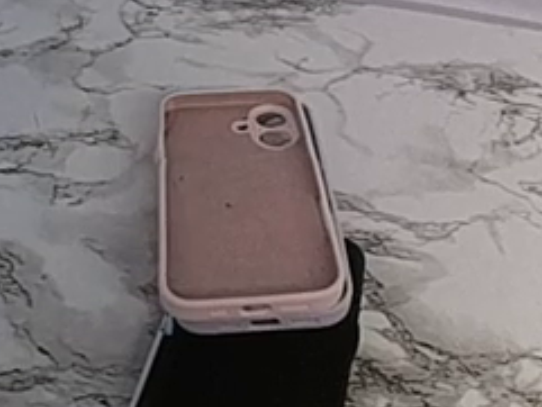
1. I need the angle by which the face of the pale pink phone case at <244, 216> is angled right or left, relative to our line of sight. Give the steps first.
Normal (right, down, forward): x=0.05, y=-0.72, z=-0.69
Result: 2° right
